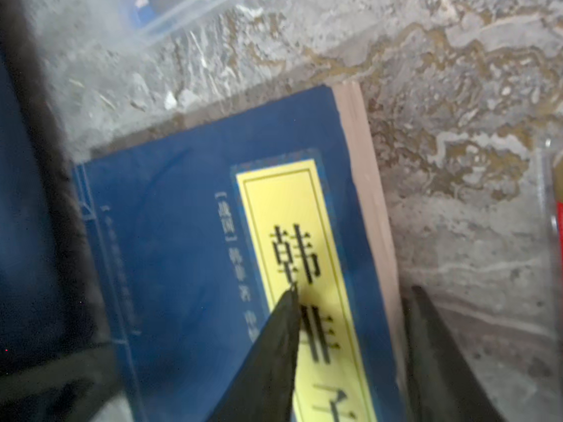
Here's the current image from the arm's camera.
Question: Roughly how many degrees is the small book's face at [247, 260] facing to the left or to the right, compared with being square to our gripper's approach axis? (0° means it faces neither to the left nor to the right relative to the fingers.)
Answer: left by 26 deg

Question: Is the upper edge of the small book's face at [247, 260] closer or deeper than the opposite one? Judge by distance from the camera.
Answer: closer

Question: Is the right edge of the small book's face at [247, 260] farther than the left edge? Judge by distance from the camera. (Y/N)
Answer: N

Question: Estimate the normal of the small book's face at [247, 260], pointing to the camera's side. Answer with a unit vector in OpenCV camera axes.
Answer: x=-0.58, y=0.33, z=-0.75

